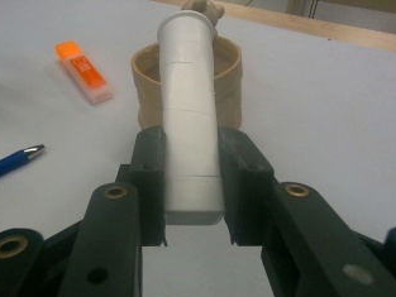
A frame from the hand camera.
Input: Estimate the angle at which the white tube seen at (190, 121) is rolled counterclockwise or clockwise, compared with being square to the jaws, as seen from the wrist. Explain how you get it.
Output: Ends: upper (182, 10); lower (197, 224)
Axis, lower to upper (right, down, forward): (-0.07, -0.90, 0.44)
Fingers: (-0.10, -0.30, 0.95)
Result: 2 deg CCW
